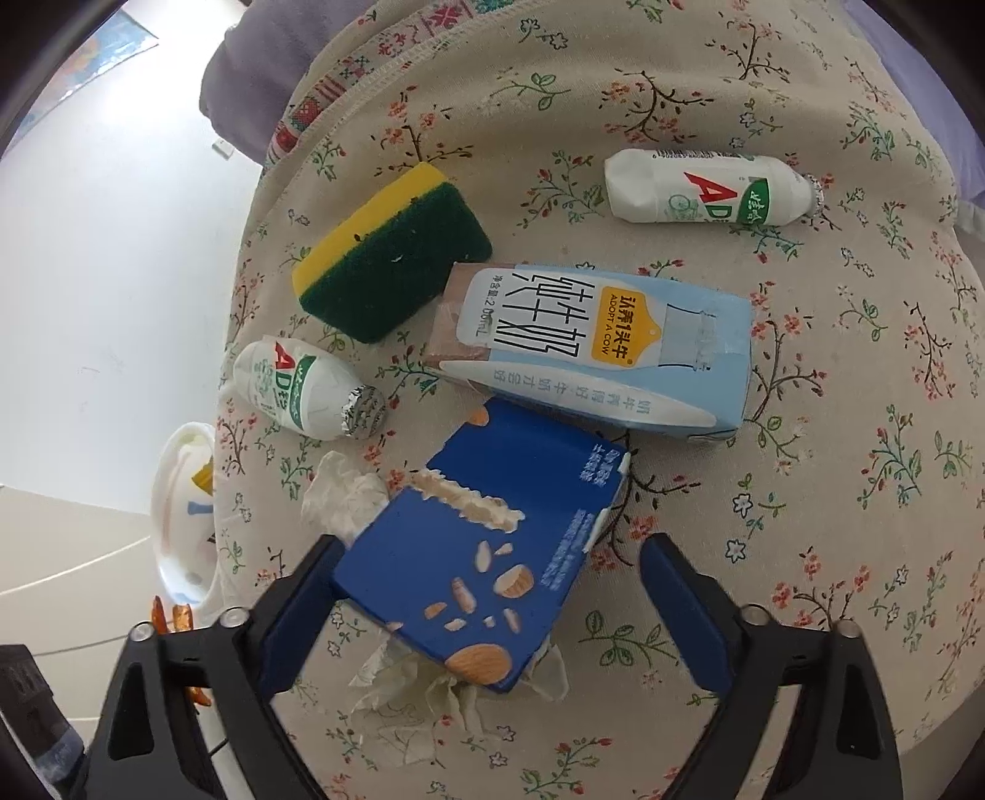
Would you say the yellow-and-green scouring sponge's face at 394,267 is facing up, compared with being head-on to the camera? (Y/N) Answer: N
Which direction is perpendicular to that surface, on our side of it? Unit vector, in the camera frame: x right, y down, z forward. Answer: x=0.44, y=0.80, z=-0.41
